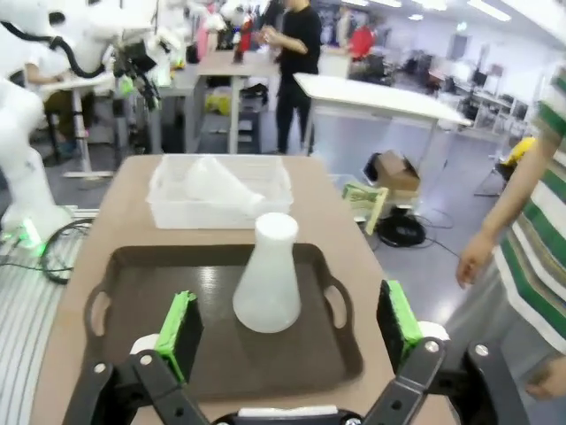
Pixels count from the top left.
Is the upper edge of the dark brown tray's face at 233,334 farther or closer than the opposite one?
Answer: Farther
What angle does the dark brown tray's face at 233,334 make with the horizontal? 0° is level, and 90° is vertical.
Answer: 1 degree
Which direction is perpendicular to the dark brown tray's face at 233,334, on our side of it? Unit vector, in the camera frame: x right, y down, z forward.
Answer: x=0.10, y=-0.81, z=-0.58
